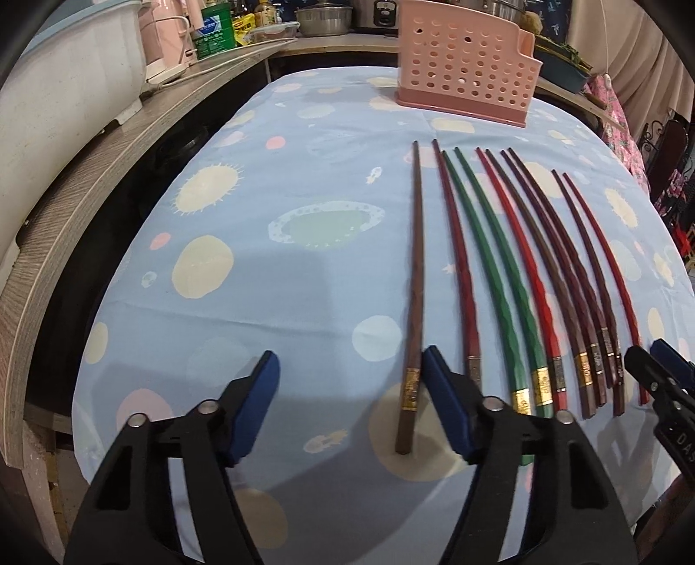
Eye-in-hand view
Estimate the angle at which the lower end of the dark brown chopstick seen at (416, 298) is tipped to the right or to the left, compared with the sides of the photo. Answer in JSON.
{"direction": "left", "degrees": 2}

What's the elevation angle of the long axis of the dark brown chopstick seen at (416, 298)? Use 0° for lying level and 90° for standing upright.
0°.

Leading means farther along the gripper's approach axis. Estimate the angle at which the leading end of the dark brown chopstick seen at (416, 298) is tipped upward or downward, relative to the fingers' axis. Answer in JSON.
{"direction": "up", "degrees": 44}

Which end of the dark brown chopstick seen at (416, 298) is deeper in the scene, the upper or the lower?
Upper.

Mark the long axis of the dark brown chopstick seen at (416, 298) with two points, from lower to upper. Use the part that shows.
(402, 454) and (414, 141)

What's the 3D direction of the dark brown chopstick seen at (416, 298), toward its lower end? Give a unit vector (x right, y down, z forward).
(-0.16, 0.85, -0.50)

